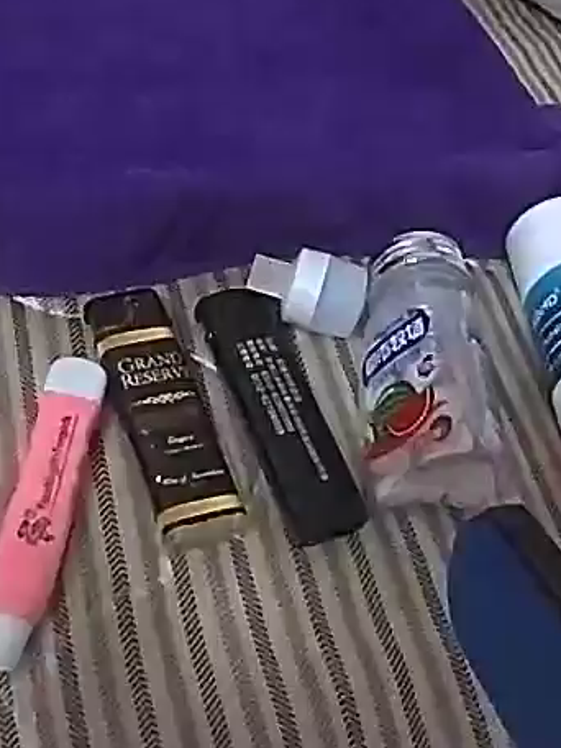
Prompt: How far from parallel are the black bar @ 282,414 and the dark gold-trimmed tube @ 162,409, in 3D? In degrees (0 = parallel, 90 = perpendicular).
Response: 2 degrees

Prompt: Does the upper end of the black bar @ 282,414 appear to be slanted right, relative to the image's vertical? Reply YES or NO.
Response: NO

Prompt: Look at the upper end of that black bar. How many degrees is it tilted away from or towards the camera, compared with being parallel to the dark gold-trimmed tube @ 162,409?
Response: 2 degrees towards the camera

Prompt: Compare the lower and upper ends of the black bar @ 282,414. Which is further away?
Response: the upper end

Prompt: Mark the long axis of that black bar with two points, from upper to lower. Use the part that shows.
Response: 226,285 and 336,543

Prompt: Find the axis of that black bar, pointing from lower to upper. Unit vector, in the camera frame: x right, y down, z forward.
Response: (-0.37, -0.81, 0.45)

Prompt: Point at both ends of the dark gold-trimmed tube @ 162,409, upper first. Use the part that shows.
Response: 115,289 and 209,530

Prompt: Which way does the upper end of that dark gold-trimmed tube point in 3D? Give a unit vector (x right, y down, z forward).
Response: (-0.39, -0.79, 0.48)

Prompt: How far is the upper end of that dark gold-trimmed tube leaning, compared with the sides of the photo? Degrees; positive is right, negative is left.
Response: -21

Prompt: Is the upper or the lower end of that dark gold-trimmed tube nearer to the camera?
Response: the lower end

